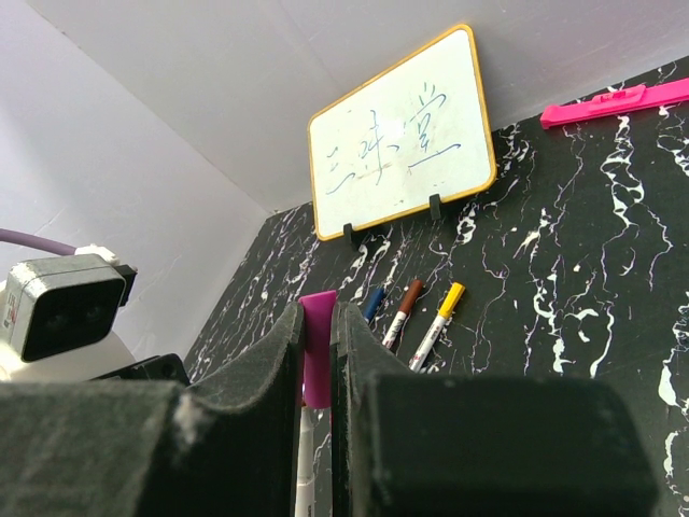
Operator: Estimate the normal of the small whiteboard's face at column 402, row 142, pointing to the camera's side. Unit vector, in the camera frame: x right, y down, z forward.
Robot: [-0.70, -0.08, -0.71]
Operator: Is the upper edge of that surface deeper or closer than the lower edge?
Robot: deeper
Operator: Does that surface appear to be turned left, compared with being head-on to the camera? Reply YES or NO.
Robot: YES
